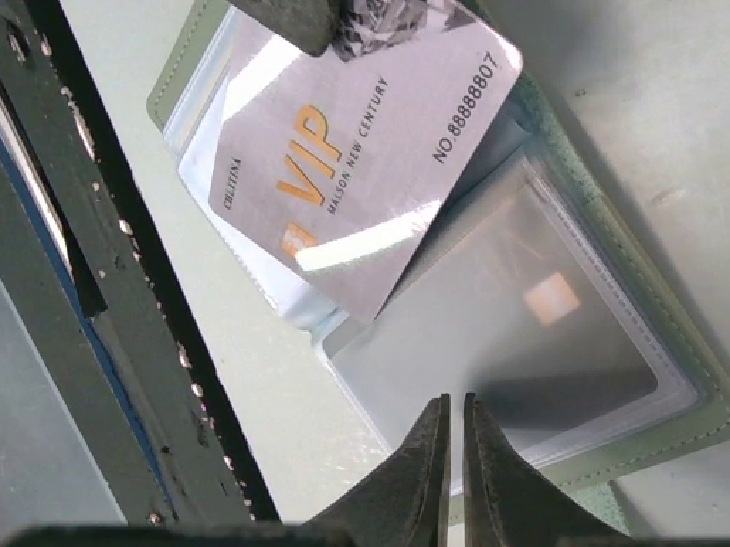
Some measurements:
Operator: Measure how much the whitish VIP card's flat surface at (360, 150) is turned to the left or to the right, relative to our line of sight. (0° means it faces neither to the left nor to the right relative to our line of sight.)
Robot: To the left by 36 degrees.
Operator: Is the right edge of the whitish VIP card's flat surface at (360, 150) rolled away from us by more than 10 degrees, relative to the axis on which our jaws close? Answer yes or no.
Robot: No.
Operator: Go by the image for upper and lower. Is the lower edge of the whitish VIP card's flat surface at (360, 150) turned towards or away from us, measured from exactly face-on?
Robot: Away from us.
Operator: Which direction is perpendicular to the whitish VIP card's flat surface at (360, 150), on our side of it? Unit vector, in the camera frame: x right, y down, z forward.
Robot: [-0.53, 0.51, -0.68]
